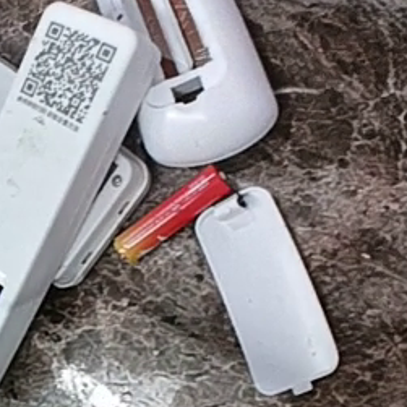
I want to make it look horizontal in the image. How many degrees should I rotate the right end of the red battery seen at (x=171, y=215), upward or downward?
turn it down by 37 degrees

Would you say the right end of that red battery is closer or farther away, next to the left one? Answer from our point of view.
closer

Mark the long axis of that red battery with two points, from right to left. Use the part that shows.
(x=223, y=176) and (x=119, y=254)

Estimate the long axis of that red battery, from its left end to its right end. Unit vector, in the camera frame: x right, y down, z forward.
x=0.80, y=-0.59, z=-0.13

